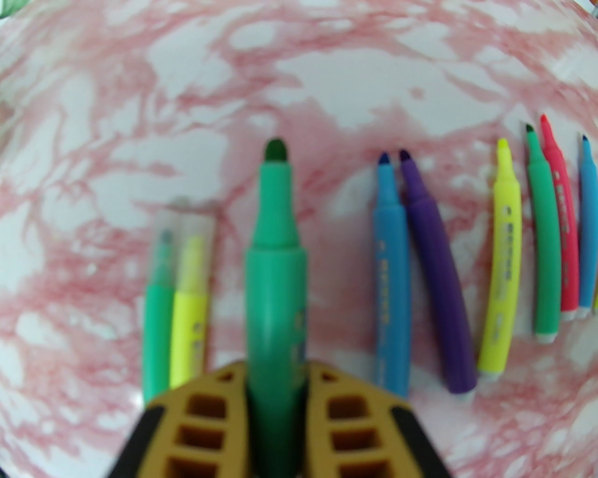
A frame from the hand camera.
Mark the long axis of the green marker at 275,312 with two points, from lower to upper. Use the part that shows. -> 275,477 and 277,138
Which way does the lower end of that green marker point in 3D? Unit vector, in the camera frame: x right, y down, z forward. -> (0.00, 0.99, -0.11)
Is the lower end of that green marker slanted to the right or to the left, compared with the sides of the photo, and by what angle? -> 0 deg.
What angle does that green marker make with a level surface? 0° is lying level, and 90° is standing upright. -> 1 deg.
